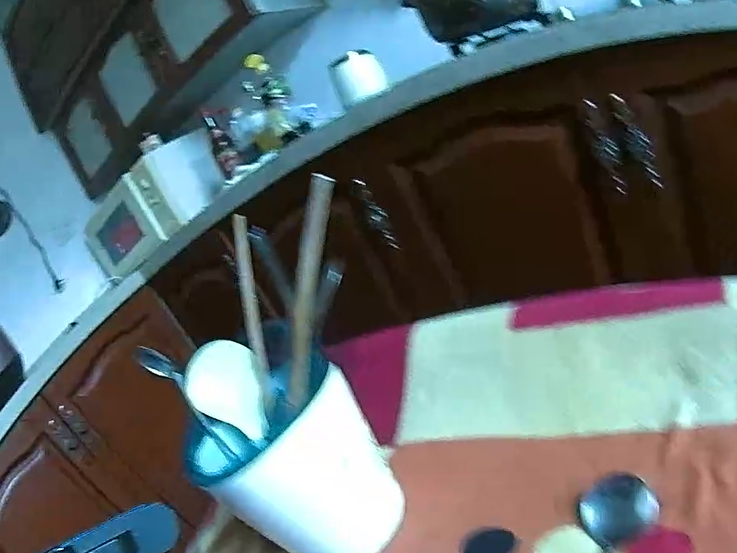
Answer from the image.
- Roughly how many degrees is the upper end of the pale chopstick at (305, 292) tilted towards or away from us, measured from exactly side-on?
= towards us by 19°
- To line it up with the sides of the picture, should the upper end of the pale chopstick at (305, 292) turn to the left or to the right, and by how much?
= turn it to the left by 6°
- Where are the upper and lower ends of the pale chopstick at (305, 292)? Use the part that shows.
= (323, 173) and (297, 413)
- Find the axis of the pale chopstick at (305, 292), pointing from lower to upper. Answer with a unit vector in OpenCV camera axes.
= x=0.14, y=-0.95, z=-0.27
